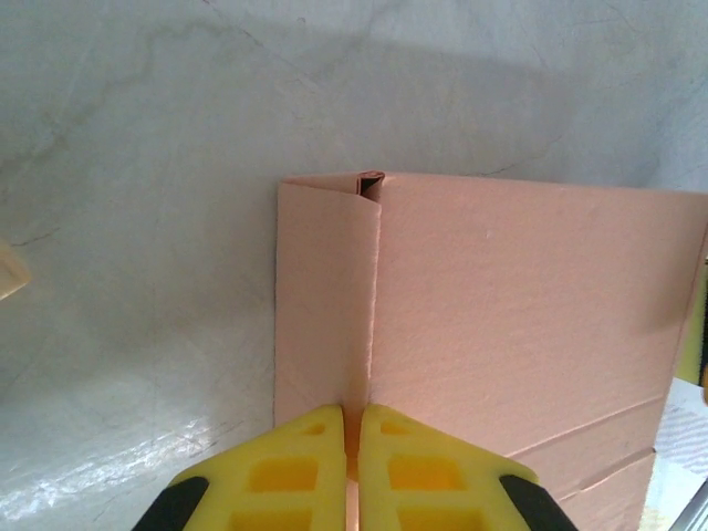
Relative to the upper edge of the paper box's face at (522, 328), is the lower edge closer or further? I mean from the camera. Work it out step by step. Normal (right, down, forward): (0.54, 0.23, -0.81)
Result: Further.
